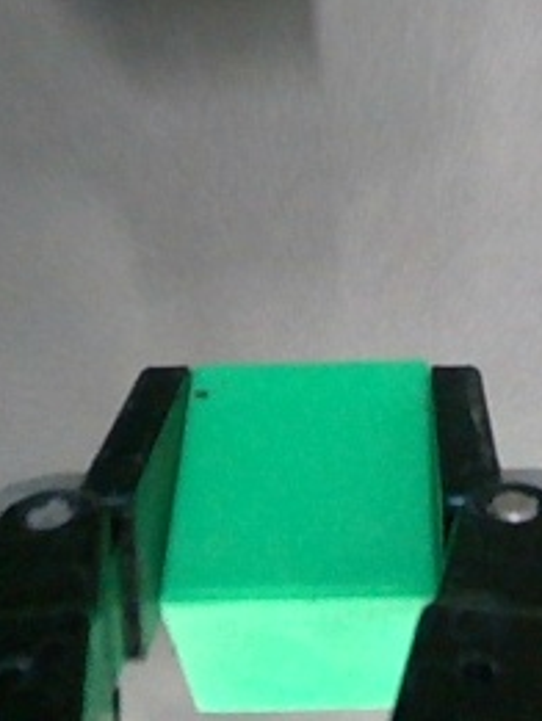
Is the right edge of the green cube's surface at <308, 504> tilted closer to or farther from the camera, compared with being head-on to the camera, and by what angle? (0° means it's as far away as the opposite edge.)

closer by 5°

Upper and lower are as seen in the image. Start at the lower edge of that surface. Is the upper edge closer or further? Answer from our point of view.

further

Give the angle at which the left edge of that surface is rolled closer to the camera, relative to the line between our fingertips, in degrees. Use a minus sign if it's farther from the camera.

-1

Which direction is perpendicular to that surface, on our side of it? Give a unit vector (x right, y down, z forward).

(-0.10, -0.58, -0.81)

